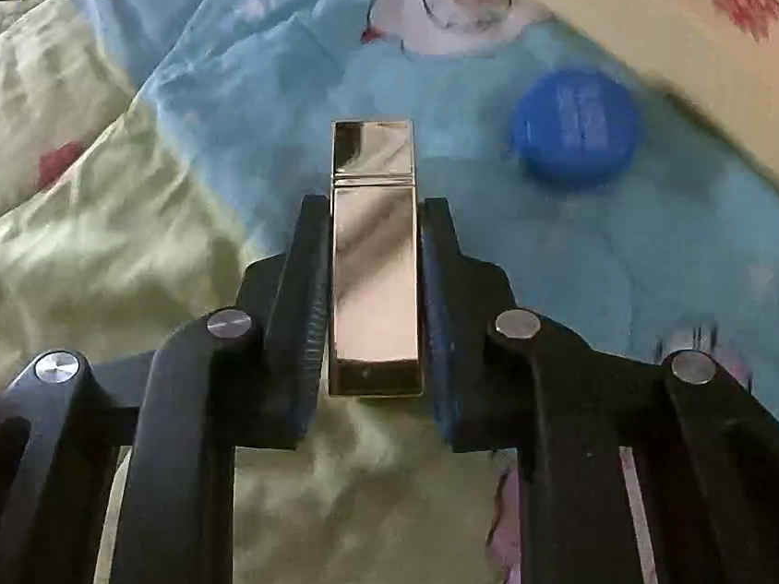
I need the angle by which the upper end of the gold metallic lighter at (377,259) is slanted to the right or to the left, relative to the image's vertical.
0 deg
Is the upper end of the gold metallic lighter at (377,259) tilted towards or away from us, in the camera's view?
away
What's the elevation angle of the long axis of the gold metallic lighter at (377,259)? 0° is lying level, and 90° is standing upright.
2 deg
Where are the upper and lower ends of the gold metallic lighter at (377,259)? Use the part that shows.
(377,120) and (377,396)
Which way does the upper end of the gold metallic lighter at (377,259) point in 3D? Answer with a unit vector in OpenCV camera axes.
x=-0.01, y=-0.99, z=0.16
